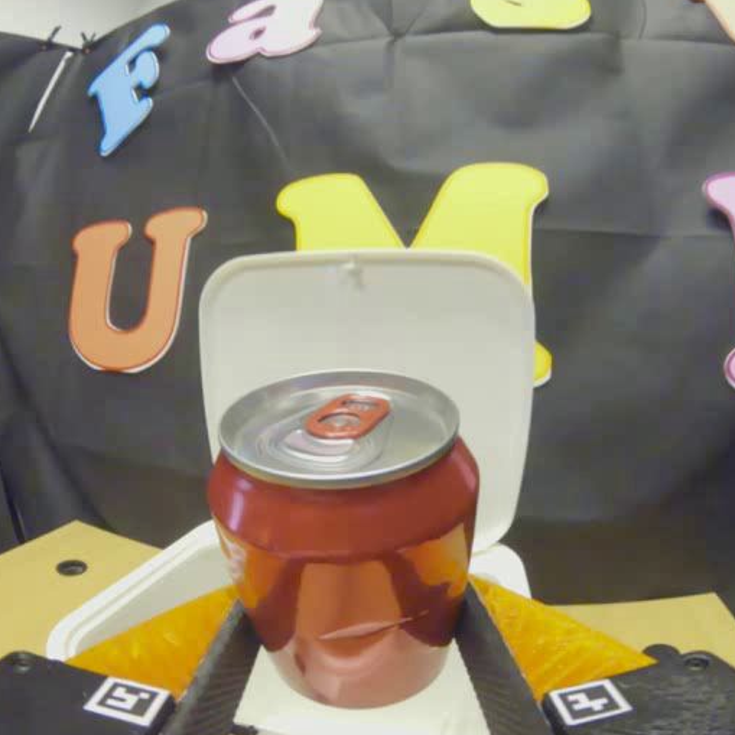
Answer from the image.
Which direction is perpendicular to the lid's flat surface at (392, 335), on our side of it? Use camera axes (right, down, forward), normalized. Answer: (-0.20, 0.19, -0.96)
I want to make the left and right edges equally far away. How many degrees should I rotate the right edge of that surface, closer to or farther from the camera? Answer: Turn it 9 degrees farther from the camera.
